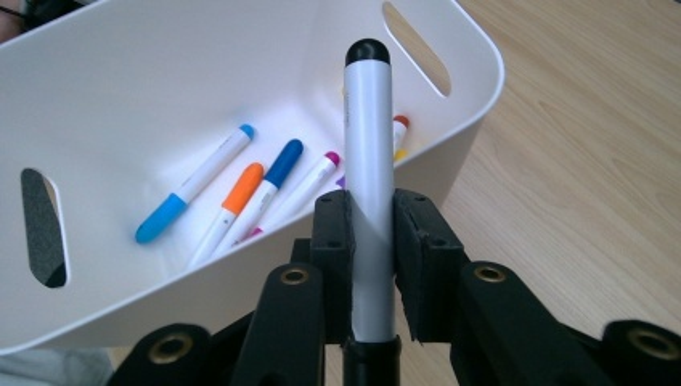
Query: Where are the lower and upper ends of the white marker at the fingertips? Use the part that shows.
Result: x=375, y=342 and x=367, y=39
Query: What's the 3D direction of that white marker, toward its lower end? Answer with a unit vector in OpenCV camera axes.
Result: [0.02, 1.00, -0.05]
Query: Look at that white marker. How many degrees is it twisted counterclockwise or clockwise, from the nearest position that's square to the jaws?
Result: 2° CCW
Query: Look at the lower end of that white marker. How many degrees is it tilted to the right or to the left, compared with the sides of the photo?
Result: 2° right
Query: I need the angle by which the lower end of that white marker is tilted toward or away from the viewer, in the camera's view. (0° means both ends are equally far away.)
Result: 4° toward
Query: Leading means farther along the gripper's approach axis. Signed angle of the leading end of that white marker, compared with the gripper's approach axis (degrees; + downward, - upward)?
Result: -70
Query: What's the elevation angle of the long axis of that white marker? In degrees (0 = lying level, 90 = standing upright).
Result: 20°
